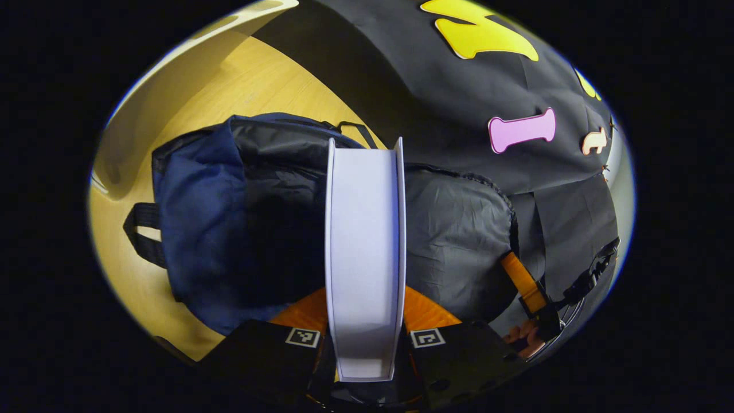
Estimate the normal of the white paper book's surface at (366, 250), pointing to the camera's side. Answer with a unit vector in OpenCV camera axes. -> x=0.04, y=-0.16, z=-0.99
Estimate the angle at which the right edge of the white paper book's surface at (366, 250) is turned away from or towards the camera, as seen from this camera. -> 2° away
